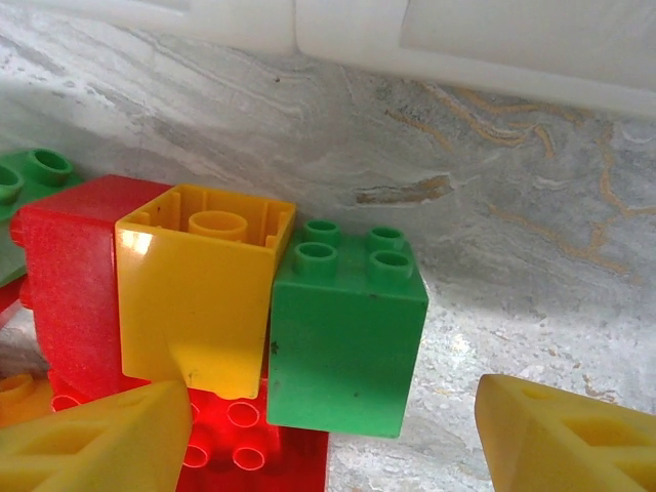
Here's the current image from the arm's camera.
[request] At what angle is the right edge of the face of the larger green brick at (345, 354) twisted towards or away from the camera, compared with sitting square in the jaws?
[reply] towards by 4 deg
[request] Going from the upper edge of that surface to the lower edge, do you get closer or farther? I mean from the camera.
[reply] farther
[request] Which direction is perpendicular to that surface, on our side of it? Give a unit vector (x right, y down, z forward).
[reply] x=-0.06, y=0.37, z=-0.93
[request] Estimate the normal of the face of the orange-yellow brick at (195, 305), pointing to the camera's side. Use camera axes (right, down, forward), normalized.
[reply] x=-0.06, y=0.38, z=-0.92
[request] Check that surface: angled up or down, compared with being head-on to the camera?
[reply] down
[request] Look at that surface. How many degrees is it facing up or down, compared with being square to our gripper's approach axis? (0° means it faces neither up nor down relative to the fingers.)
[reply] up by 3 deg
